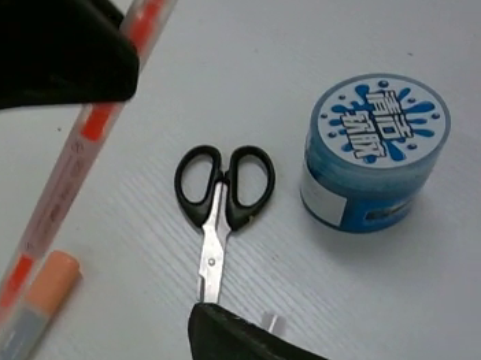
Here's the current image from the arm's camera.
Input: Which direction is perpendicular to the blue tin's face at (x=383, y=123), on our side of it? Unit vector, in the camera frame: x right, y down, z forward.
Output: (-0.03, -0.53, -0.85)
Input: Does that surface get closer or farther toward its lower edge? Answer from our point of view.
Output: closer
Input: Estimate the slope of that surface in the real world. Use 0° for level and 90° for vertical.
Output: 1 degree
